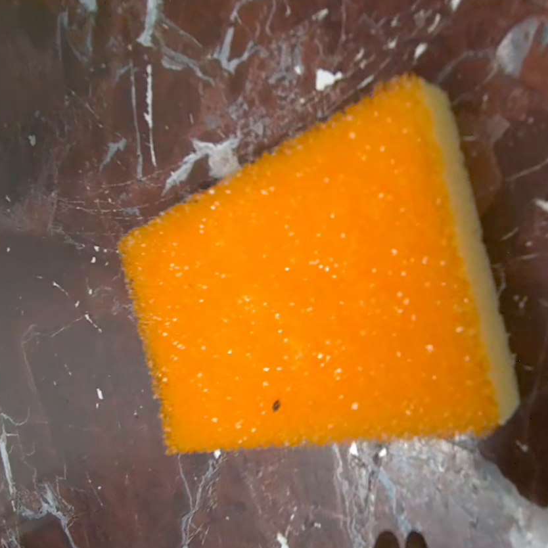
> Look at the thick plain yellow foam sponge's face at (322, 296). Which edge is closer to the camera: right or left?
Right.
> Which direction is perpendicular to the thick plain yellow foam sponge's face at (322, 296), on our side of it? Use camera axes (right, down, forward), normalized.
x=-0.71, y=0.10, z=-0.70
